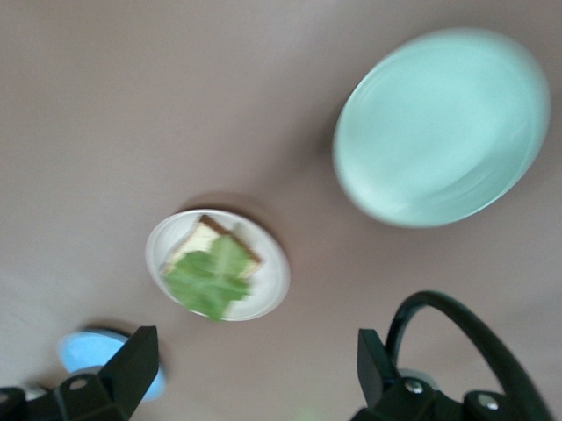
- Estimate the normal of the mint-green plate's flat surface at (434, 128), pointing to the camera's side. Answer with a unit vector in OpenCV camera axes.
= (-0.13, 0.50, -0.86)
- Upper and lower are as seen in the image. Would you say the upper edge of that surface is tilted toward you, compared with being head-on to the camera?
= Yes.
